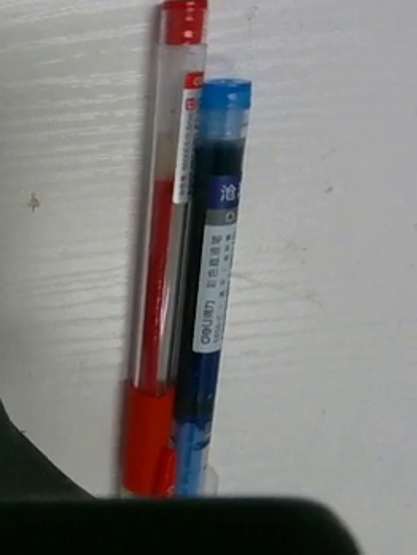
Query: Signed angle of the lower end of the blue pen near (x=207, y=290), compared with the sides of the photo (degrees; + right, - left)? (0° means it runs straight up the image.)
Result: -6
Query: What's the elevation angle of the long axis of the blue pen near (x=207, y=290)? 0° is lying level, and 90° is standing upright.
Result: 3°
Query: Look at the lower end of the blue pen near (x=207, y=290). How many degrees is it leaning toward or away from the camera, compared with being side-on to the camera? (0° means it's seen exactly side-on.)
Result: away by 23°
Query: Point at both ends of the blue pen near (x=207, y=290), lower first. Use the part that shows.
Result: (x=186, y=496) and (x=227, y=80)
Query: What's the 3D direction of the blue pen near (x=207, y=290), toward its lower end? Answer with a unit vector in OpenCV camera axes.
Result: [-0.08, 0.94, 0.34]
